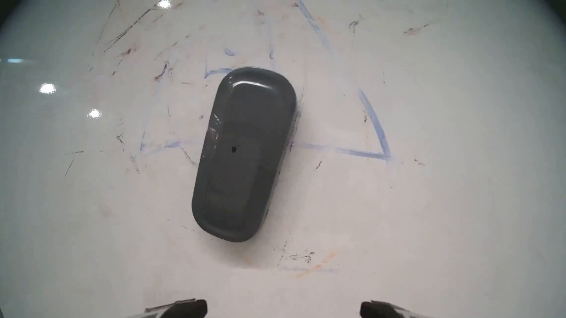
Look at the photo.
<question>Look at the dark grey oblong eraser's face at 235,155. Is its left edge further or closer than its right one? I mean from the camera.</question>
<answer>further</answer>
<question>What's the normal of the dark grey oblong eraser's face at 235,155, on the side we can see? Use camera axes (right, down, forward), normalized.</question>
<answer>[-0.18, -0.05, -0.98]</answer>
